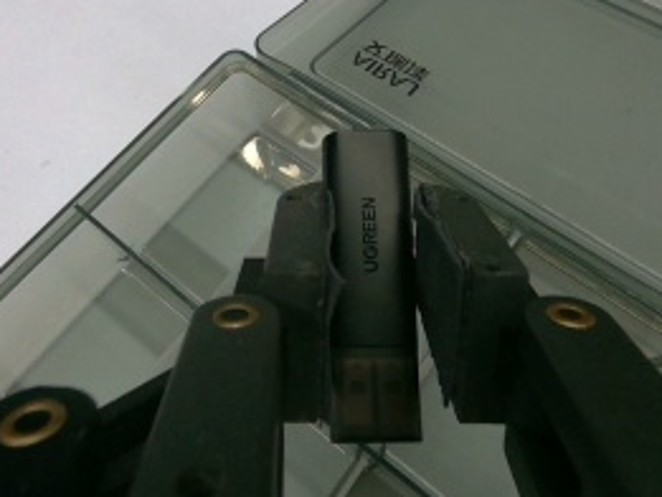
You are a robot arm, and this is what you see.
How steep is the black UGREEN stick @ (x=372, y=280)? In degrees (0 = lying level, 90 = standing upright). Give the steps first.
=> Ends: upper (x=370, y=129); lower (x=374, y=442)
Axis, lower to upper (right, down, forward): [0.02, -0.94, 0.34]
Up: [-0.05, -0.35, -0.93]
Result: 1 degree
